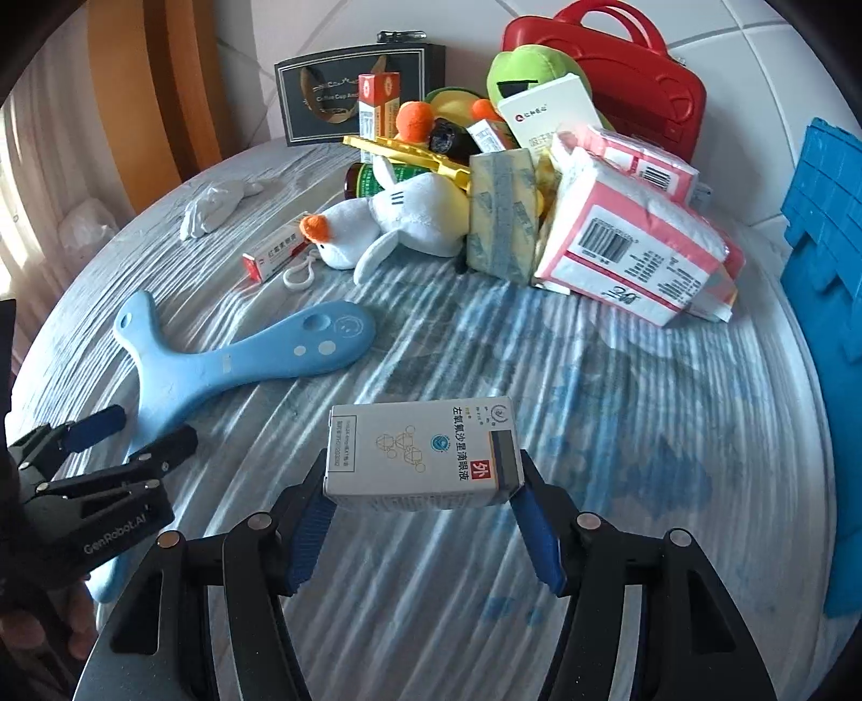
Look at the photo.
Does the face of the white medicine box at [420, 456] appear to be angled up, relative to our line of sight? Yes
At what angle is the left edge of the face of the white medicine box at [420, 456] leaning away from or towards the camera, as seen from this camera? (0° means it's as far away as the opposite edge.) 2 degrees away
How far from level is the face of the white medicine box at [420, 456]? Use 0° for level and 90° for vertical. 2 degrees
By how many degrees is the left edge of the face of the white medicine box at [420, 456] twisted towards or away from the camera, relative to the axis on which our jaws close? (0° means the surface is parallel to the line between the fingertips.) 1 degree away
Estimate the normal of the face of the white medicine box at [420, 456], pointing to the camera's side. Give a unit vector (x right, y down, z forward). [0.00, -0.58, -0.81]
